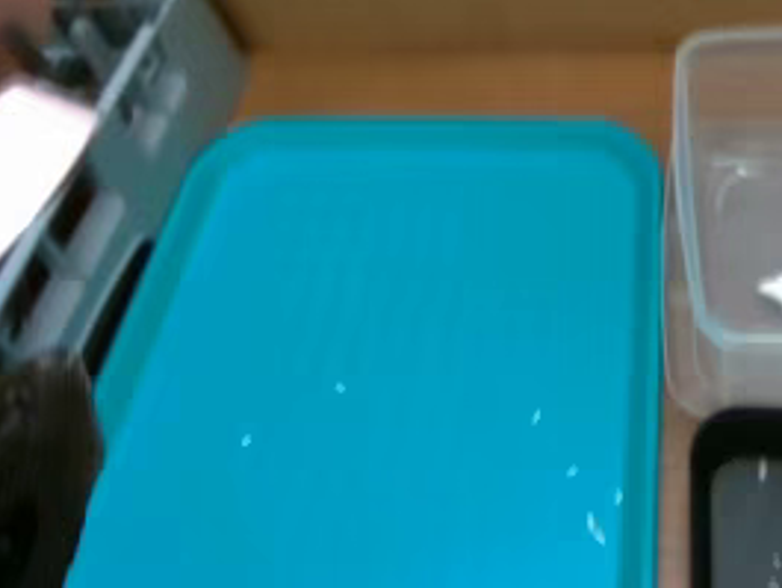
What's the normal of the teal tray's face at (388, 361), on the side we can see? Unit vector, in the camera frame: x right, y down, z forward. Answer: (-0.25, -0.50, -0.83)
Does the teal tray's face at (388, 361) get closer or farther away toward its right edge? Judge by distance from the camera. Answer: Closer
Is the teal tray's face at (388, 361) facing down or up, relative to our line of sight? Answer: Up
